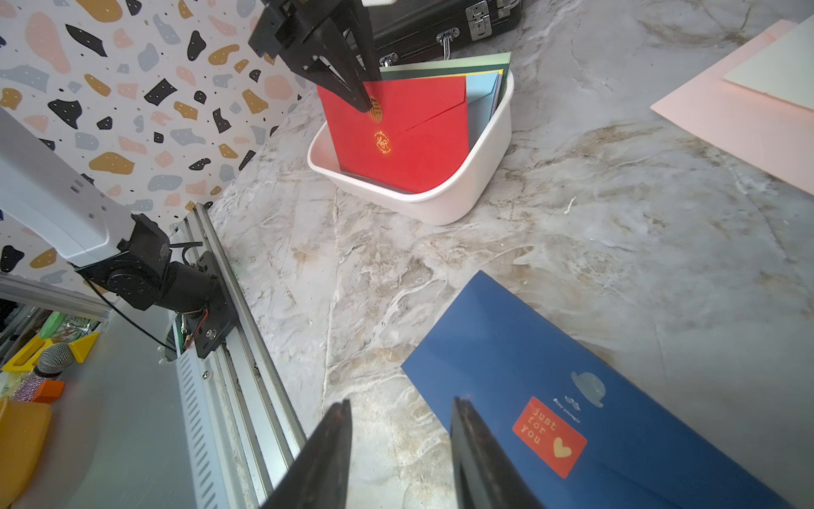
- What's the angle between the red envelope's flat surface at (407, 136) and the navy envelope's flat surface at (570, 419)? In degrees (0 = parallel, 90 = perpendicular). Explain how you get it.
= Normal (right, down, forward): (-0.59, 0.58, -0.56)
Other normal: (-0.44, -0.45, -0.78)
Result: 64 deg
